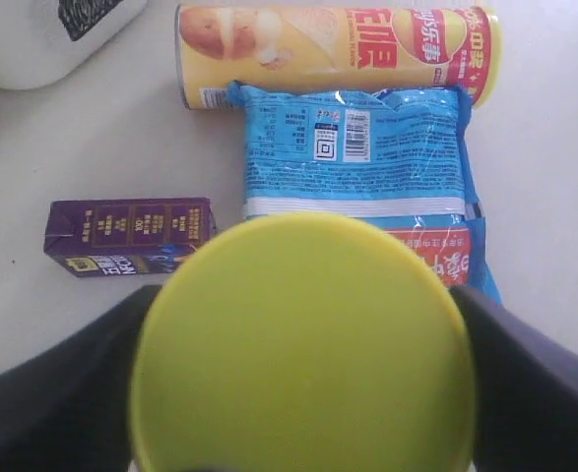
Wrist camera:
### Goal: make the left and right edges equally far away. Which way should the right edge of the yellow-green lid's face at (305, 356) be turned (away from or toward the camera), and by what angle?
Turn it 3° toward the camera.

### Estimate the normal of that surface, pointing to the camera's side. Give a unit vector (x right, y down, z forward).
[0.01, -0.08, -1.00]

